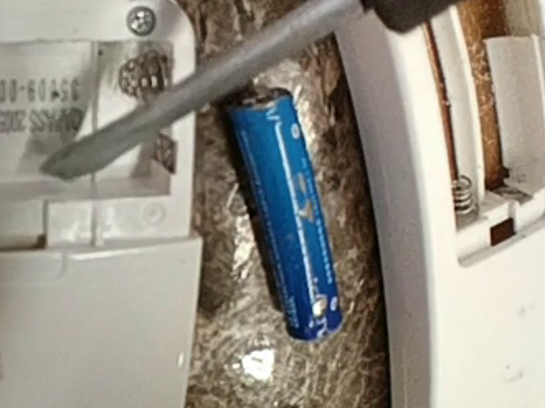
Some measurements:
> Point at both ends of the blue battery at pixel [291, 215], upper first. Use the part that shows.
[259, 92] and [316, 339]
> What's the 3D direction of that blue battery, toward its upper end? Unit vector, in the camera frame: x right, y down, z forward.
[-0.24, -0.90, -0.35]
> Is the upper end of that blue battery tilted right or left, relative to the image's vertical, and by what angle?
13 degrees left
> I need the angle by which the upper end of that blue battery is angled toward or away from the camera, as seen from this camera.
23 degrees toward
